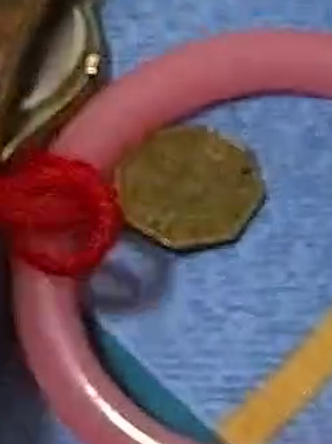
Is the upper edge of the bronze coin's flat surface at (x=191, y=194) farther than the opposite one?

Yes

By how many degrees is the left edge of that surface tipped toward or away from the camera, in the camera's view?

4° away from the camera

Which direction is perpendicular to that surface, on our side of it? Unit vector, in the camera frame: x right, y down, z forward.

x=-0.09, y=-0.42, z=-0.90

